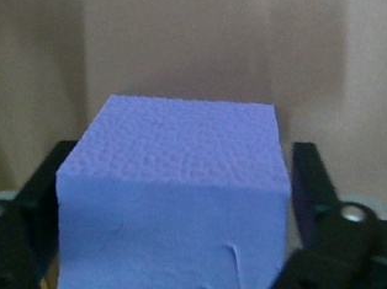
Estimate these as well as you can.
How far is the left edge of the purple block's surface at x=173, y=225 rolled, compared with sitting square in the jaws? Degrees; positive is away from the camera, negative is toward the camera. 0
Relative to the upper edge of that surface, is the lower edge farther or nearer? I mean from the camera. Farther.
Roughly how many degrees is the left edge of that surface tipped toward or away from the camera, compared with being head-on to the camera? Away by 5 degrees.
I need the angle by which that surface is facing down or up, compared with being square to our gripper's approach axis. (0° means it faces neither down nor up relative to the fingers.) Down by 2 degrees.
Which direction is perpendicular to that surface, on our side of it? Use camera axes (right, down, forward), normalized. x=-0.04, y=0.40, z=-0.91
